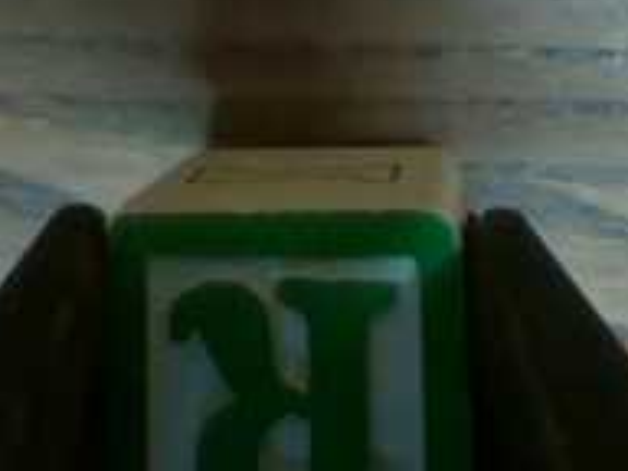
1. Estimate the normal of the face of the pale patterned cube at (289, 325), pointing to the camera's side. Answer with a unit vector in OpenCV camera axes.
x=-0.09, y=0.27, z=-0.96
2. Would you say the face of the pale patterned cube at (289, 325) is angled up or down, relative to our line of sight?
Down
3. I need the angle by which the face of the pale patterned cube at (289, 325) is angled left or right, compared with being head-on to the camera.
7 degrees left
